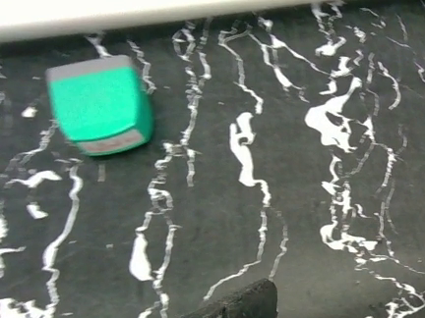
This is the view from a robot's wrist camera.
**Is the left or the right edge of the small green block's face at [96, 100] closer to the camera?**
The right edge

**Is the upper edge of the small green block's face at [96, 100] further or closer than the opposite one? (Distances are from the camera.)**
Further

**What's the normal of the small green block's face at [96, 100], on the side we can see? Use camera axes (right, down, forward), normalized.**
[-0.27, -0.45, -0.85]

